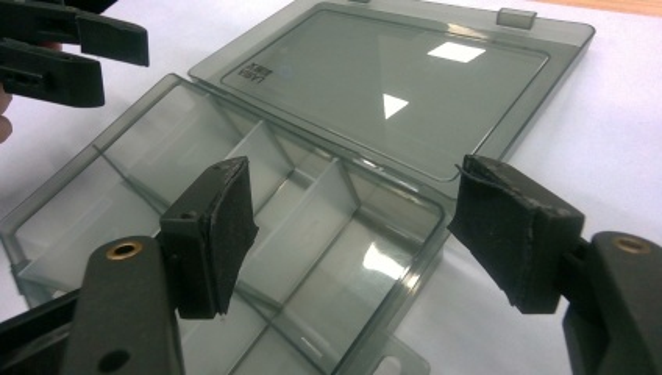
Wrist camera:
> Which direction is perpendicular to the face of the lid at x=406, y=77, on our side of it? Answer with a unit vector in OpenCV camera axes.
x=-0.29, y=-0.51, z=-0.81
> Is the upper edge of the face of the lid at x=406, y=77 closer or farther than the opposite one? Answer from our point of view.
Farther.
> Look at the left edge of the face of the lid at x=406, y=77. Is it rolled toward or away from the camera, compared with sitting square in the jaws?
Away.
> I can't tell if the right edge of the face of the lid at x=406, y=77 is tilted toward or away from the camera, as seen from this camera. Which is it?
Toward.
